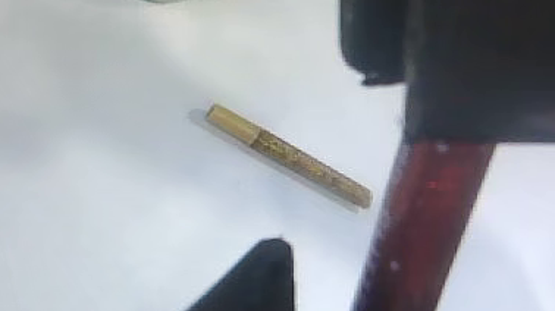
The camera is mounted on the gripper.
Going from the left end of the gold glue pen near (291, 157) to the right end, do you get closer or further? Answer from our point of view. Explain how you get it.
Ends: right (371, 203); left (208, 110)
Axis, left to right (right, down, forward): (0.81, 0.47, 0.35)
Result: Further

